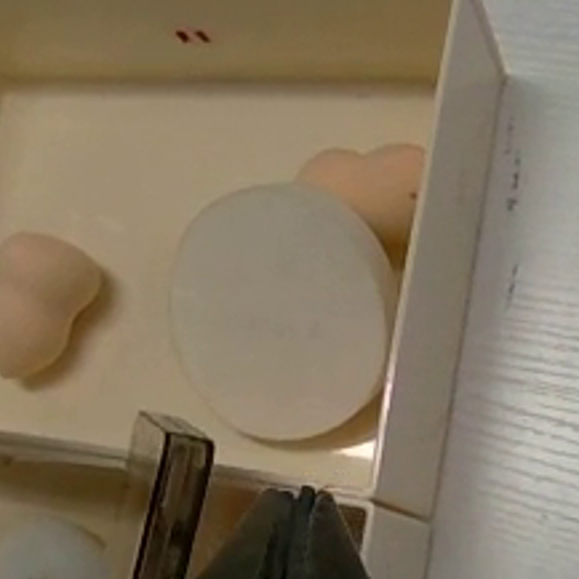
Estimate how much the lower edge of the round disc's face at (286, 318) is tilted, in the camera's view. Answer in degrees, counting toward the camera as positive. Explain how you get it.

Normal (right, down, forward): (-0.51, 0.09, -0.86)
Result: -7

